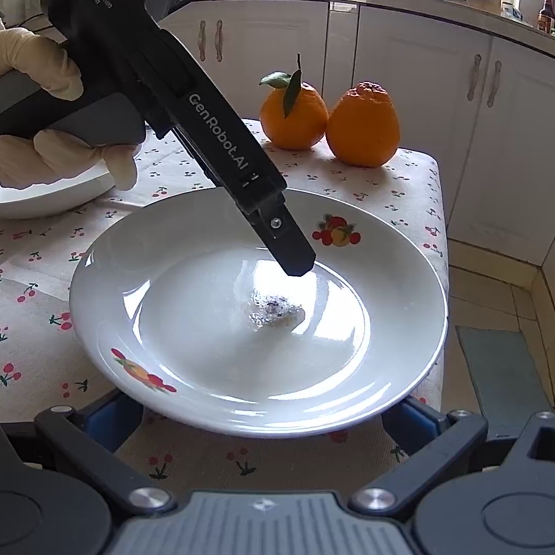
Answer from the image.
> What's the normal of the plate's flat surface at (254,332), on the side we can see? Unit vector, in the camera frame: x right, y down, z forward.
[0.11, -0.76, -0.64]
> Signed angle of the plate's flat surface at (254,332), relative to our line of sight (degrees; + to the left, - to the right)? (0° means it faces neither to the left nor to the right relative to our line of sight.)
-5
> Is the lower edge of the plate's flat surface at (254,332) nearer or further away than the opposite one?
nearer
